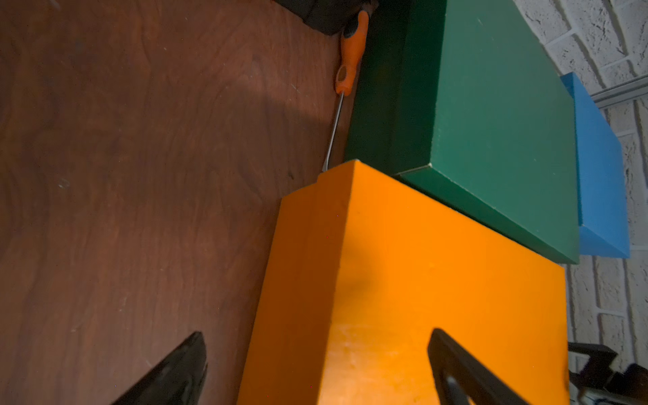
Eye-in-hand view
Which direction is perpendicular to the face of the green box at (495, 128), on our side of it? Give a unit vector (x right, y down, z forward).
[0.51, -0.12, -0.86]
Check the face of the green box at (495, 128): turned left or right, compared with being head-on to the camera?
right
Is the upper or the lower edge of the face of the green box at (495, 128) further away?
the upper edge
